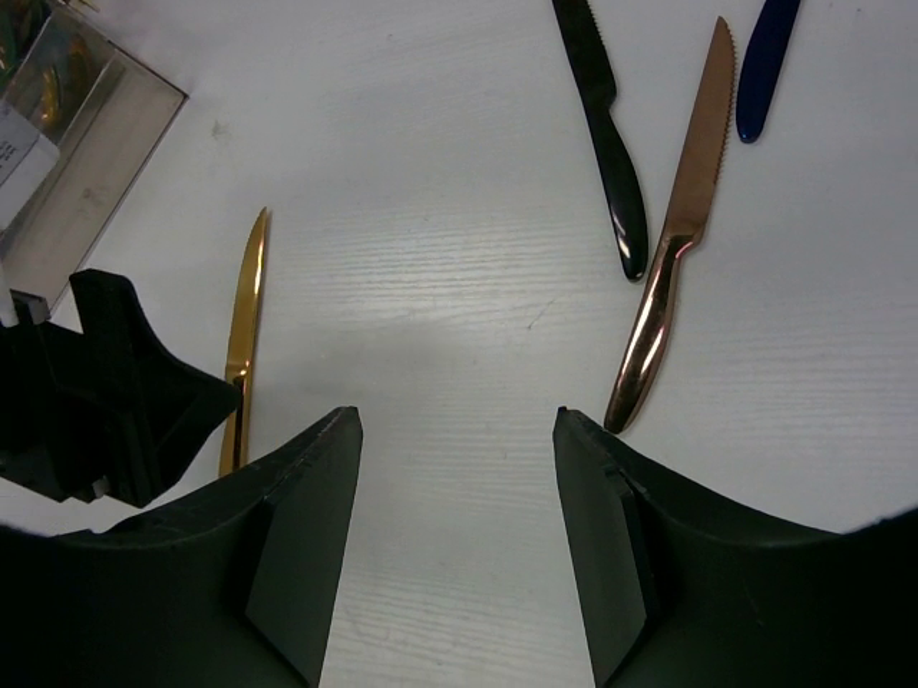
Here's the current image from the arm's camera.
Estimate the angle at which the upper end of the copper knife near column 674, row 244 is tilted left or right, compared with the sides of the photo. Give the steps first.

Ends: upper column 738, row 19; lower column 618, row 434
Result: right by 16 degrees

